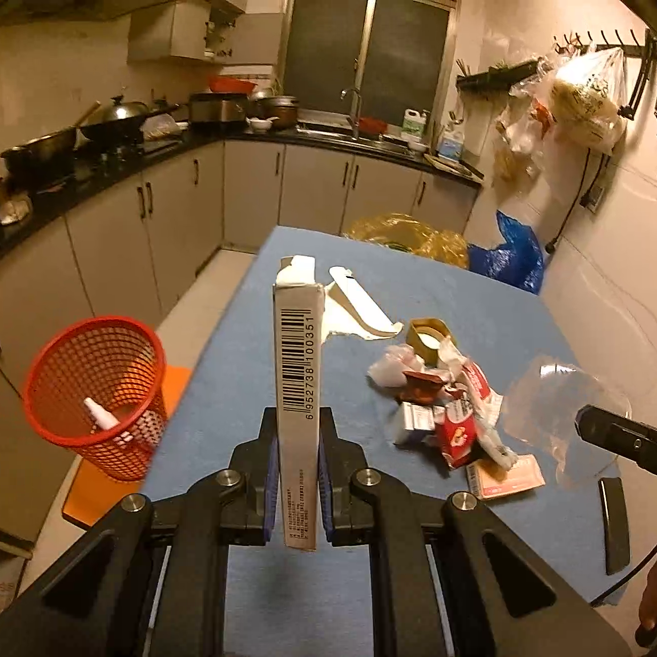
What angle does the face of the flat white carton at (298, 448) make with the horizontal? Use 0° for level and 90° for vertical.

60 deg

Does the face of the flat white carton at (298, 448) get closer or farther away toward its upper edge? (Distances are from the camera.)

closer

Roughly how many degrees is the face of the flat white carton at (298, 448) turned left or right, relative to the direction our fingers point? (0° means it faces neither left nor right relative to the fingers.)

left by 8 deg

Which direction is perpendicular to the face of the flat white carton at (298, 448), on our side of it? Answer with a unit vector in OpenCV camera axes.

(-0.03, 0.19, -0.98)

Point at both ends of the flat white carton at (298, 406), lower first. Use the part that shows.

(299, 551) and (297, 259)

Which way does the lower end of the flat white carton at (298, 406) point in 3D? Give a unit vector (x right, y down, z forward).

(-0.02, 0.98, 0.22)

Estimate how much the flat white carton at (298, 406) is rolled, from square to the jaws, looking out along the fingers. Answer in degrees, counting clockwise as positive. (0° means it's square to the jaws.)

-1

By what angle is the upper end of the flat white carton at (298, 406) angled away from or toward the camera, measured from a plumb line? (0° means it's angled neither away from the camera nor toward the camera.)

away by 28 deg

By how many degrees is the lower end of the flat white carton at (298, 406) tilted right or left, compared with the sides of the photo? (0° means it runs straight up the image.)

0 deg

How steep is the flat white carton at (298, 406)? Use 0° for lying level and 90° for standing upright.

59 deg

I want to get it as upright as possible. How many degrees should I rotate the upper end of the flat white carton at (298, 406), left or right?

turn it right by 15 deg

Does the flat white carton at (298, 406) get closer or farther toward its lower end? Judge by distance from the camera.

farther

